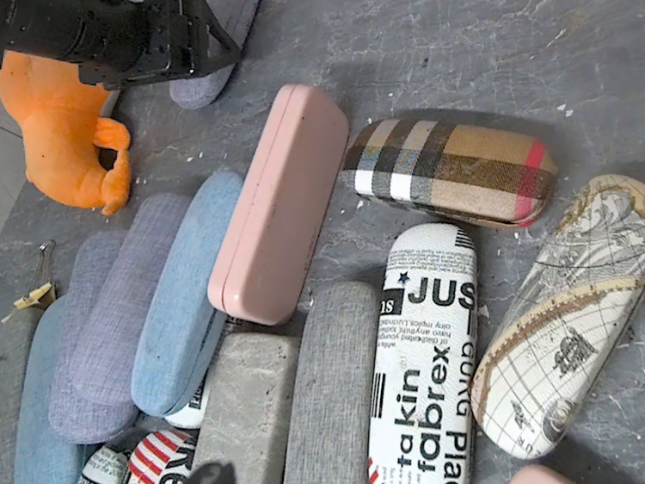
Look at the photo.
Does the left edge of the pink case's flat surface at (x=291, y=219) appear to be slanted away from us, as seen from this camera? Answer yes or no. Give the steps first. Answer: Normal (right, down, forward): [0.80, 0.16, -0.58]
Result: no
